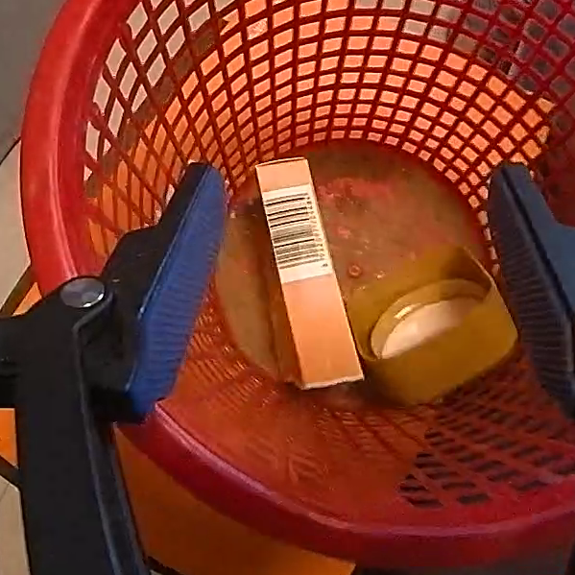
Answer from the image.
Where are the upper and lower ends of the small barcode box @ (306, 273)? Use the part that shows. (283, 160) and (331, 385)
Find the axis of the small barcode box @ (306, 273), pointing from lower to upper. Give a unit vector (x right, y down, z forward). [-0.18, -0.97, 0.18]
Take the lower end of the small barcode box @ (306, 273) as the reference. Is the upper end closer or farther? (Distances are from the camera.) Farther
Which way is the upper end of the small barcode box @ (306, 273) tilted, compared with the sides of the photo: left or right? Left
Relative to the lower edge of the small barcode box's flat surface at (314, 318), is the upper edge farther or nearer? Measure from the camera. Farther
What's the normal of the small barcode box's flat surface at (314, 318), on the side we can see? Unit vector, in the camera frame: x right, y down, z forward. [-0.01, -0.23, -0.97]
